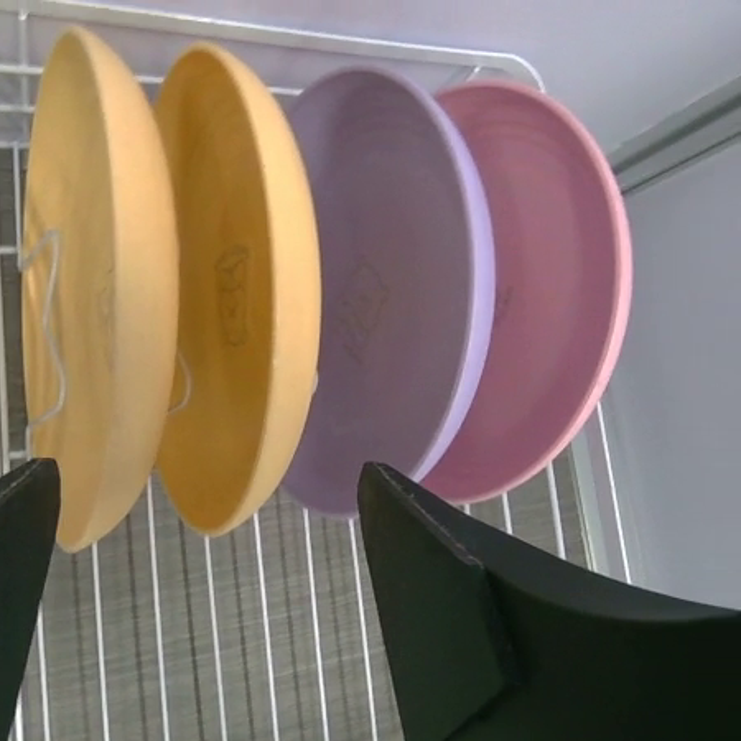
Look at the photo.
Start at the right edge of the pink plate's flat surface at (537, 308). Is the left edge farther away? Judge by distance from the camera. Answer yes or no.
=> yes
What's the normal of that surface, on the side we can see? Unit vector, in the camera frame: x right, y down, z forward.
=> [-0.77, -0.04, -0.64]
